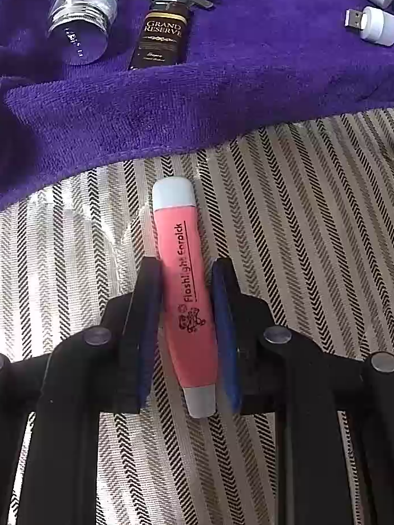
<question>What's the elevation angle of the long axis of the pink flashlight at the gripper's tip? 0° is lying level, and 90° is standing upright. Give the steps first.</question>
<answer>Ends: lower (204, 418); upper (169, 177)
Axis, upper to lower (right, down, forward): (0.15, 0.97, -0.17)
Up: (0.08, -0.26, -0.96)
Result: 4 deg</answer>
